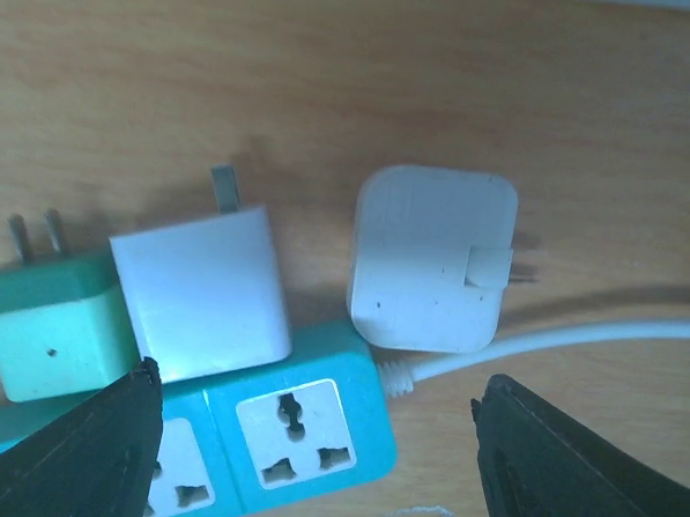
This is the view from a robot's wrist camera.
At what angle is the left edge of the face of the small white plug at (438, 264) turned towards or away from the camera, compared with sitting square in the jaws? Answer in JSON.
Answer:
{"direction": "towards", "degrees": 4}
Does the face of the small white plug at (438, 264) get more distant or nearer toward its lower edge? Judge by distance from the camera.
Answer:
more distant
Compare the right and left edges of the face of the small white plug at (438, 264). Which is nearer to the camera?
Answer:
left
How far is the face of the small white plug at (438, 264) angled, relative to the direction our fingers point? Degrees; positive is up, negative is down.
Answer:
16
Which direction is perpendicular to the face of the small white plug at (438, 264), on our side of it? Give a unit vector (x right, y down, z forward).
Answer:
(0.12, 0.21, -0.97)
